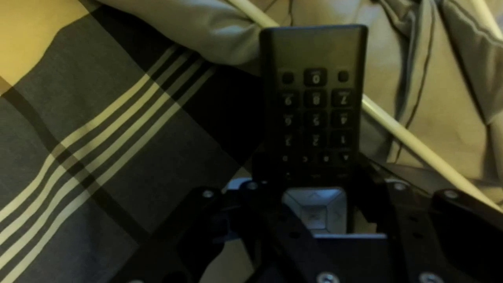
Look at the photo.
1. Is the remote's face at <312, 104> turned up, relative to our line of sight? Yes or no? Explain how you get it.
Normal (right, down, forward): [-0.06, 0.28, -0.96]
Result: No.
